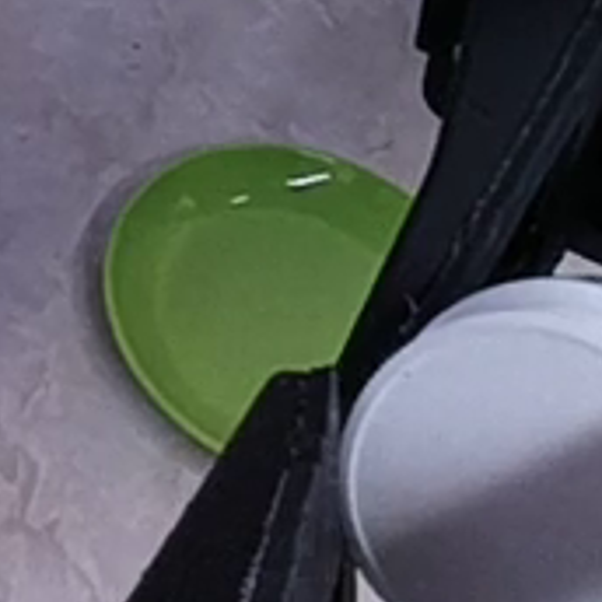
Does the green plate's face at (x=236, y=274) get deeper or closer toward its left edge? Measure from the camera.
Closer
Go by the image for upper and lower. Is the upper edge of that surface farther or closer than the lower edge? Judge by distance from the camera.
Farther
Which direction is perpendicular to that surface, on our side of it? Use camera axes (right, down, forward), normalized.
[0.33, -0.53, -0.78]
